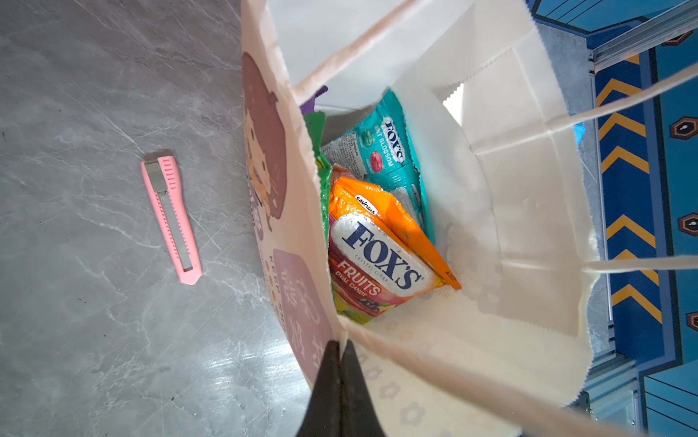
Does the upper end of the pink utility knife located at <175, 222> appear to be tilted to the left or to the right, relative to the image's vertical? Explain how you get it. Ends: upper <155, 157>; lower <193, 284>
Result: left
